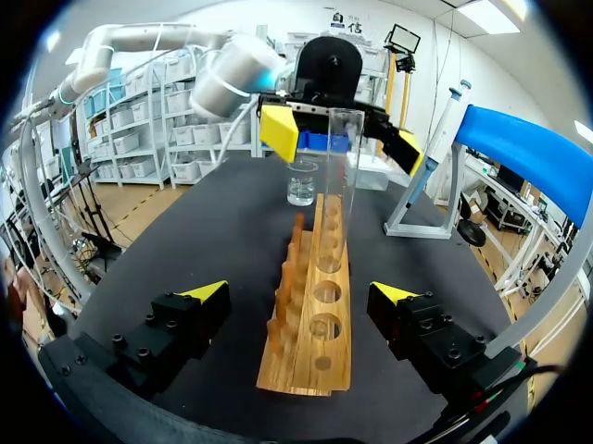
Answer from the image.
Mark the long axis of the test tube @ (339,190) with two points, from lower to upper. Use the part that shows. (328,272) and (346,109)
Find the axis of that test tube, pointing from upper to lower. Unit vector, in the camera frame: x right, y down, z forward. x=-0.01, y=0.86, z=0.51
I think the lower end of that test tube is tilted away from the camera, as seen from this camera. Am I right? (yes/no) Yes.
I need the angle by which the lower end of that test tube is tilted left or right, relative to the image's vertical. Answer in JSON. {"direction": "left", "degrees": 6}
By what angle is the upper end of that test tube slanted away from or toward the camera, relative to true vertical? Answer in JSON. {"direction": "away", "degrees": 3}
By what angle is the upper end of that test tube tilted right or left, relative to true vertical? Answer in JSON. {"direction": "left", "degrees": 2}
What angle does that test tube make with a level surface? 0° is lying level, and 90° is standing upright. 86 deg.
